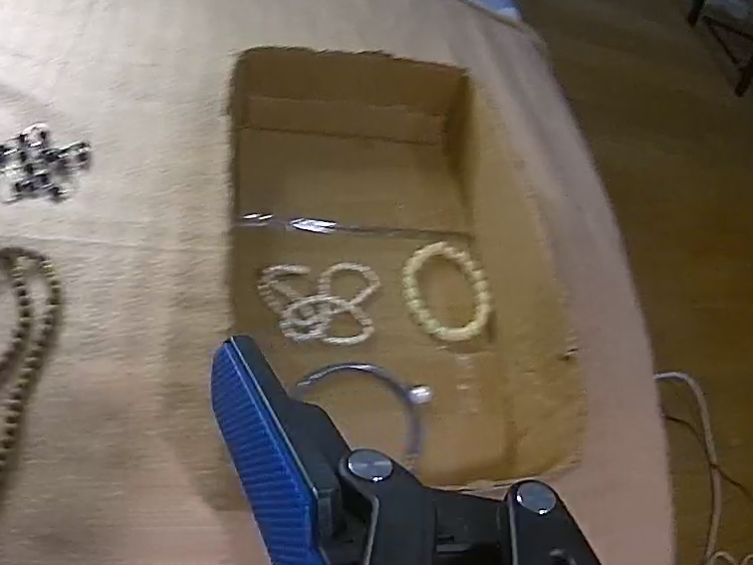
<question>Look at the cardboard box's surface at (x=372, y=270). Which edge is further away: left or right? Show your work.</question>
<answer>Normal (right, down, forward): [0.29, -0.55, -0.79]
Result: the right edge</answer>
